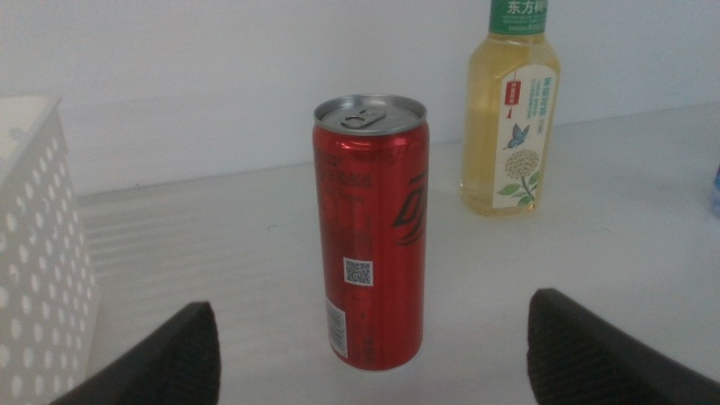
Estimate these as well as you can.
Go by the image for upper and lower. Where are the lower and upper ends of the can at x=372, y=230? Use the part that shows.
x=375, y=370 and x=370, y=94
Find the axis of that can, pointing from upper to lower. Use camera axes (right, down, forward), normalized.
[0.03, 0.85, 0.52]
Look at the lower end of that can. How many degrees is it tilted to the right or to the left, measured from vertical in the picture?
Right by 1°
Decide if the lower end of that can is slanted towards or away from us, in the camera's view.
Away
